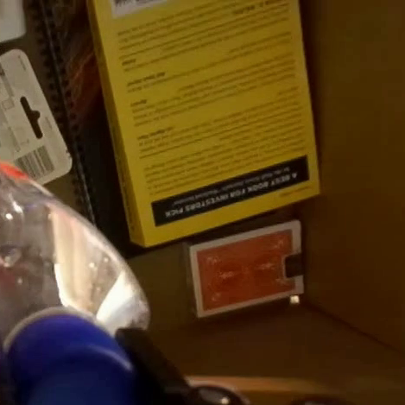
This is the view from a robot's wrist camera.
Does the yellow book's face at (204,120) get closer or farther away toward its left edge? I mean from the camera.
closer
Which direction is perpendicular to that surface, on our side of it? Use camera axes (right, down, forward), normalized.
x=0.38, y=0.16, z=-0.91
